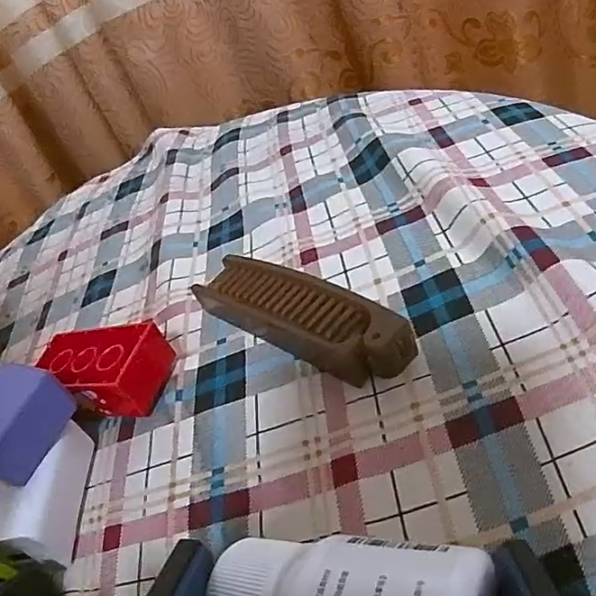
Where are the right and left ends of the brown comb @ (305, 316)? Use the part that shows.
(413, 361) and (197, 273)

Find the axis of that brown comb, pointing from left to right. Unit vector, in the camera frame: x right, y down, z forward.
(0.64, 0.24, -0.73)

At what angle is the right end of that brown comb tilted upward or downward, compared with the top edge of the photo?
Downward by 22 degrees.

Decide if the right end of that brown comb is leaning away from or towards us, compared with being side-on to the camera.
Towards us.

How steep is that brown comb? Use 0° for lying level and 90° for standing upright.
3 degrees.

